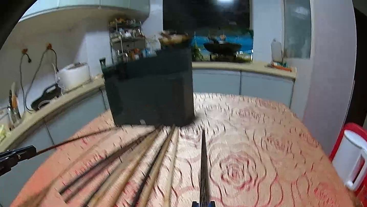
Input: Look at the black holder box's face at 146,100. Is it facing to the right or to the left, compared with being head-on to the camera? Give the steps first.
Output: Normal (right, down, forward): x=-0.35, y=0.32, z=-0.88
Result: left
